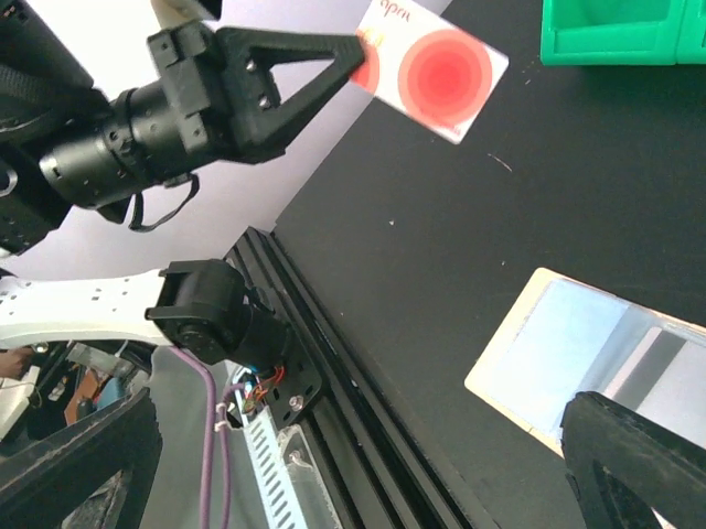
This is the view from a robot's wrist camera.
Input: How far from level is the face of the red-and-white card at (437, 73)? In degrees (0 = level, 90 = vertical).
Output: 56 degrees
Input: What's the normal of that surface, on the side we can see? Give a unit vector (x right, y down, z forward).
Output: (-0.08, 0.14, -0.99)
